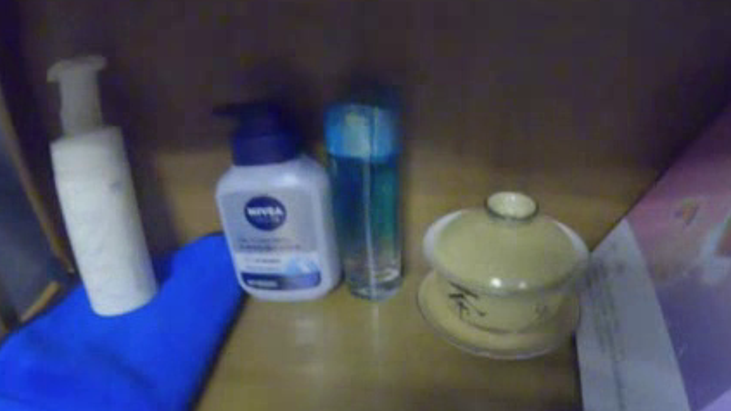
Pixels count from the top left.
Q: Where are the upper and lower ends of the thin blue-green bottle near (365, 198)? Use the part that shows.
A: (359, 97) and (374, 300)
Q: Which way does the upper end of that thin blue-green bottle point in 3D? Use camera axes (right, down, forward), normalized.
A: x=-0.07, y=-0.86, z=-0.51
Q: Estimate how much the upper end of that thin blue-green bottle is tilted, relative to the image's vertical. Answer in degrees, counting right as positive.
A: -4
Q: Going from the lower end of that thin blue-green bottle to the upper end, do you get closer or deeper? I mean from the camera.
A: Closer.
